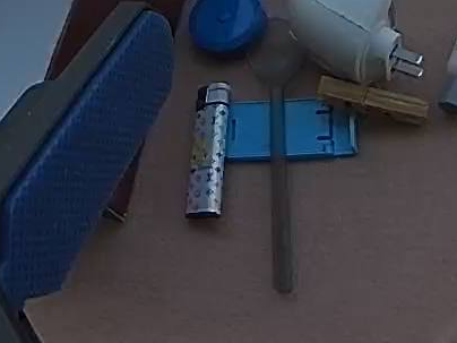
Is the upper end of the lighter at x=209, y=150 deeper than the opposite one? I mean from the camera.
Yep
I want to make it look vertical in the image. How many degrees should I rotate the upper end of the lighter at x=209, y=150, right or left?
Turn it 6° left
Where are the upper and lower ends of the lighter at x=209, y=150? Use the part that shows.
x=217, y=81 and x=202, y=220
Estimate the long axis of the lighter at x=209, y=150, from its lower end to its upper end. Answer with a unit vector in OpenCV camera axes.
[0.11, -0.94, 0.33]
